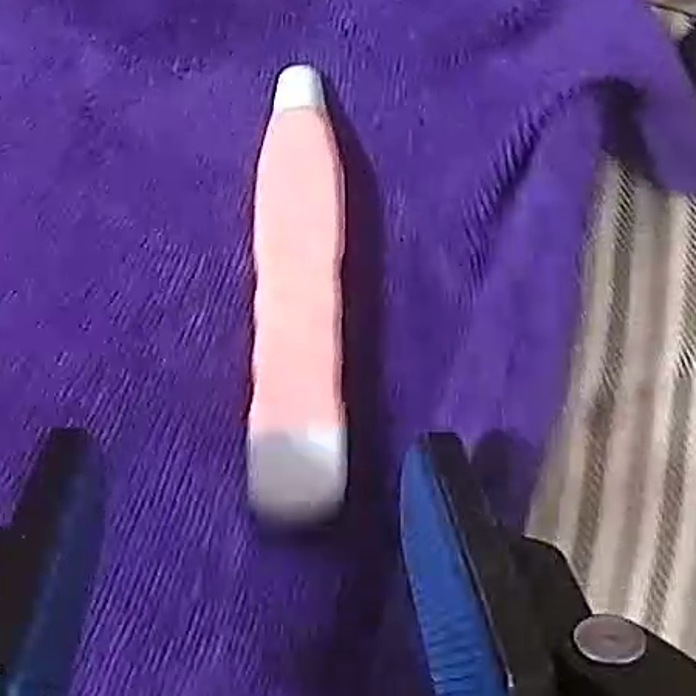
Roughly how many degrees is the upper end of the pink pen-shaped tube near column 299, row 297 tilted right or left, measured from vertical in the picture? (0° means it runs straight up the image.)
right by 1°

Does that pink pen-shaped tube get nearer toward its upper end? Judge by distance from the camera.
no

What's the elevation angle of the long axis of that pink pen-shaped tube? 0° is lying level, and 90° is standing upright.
1°

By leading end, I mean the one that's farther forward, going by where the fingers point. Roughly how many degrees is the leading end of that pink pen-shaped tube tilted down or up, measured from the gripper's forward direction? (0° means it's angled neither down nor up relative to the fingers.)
up by 45°

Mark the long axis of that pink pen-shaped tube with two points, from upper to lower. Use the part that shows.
column 302, row 67 and column 294, row 527

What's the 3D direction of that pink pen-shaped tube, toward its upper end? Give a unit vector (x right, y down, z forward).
x=-0.01, y=-0.92, z=0.39

